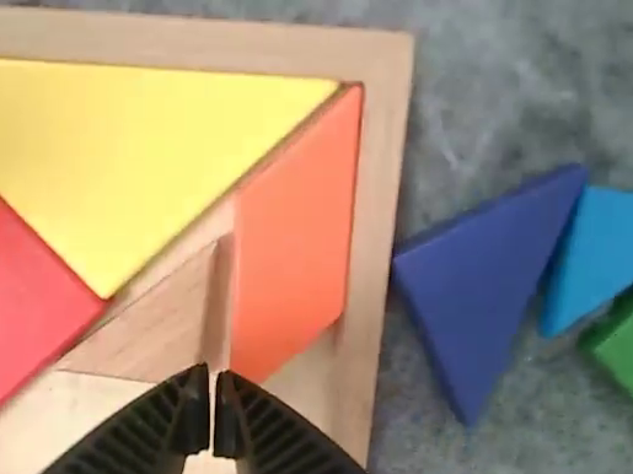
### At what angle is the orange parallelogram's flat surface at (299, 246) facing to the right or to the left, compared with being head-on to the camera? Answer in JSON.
{"direction": "right", "degrees": 7}

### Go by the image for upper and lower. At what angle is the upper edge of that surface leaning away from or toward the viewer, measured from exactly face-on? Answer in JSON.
{"direction": "toward", "degrees": 10}

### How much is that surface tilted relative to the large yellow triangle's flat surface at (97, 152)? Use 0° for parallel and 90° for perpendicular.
2°

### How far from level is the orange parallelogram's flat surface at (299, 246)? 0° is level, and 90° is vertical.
1°

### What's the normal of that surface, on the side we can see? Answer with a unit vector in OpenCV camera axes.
[0.15, 0.16, -0.98]

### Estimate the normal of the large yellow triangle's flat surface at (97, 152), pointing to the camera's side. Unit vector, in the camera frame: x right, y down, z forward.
[0.15, 0.13, -0.98]

